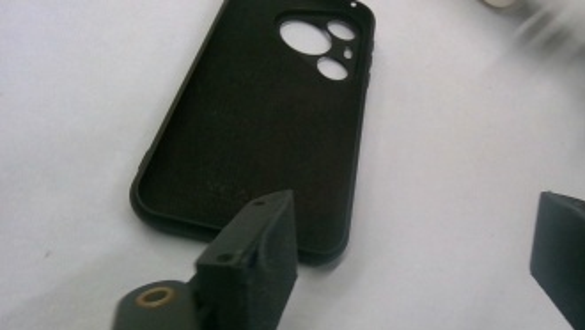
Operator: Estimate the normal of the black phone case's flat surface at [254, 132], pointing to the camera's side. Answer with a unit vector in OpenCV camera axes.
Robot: x=0.19, y=-0.57, z=-0.80
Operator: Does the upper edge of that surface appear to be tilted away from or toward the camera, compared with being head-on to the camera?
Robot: away
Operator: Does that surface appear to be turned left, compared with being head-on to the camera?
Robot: no
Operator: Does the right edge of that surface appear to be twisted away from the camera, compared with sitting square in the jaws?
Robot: yes
